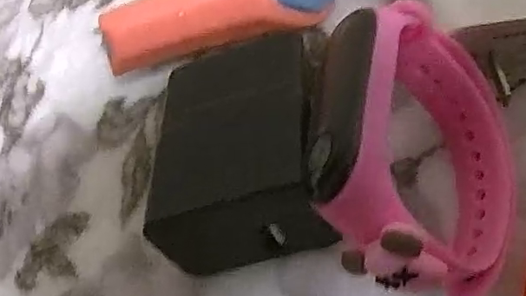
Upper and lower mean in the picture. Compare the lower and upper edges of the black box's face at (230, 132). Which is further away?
upper
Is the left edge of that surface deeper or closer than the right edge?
deeper
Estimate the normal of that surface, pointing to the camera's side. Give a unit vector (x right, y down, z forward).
x=-0.40, y=-0.56, z=-0.72
